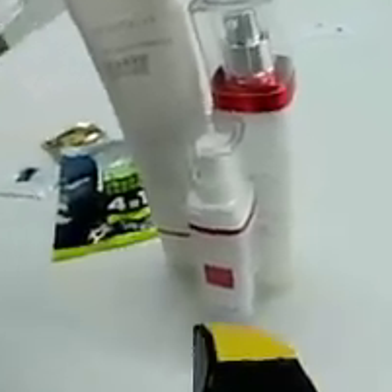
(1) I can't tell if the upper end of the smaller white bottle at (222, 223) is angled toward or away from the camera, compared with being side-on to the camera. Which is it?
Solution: Toward.
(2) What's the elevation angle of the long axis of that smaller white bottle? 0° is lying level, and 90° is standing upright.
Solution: 84°.
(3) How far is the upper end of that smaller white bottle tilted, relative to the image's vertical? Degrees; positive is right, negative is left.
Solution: -7
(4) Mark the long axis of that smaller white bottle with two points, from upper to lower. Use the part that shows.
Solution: (207, 130) and (229, 317)
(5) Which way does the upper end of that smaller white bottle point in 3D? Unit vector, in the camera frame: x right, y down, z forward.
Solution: (-0.16, -0.82, -0.55)
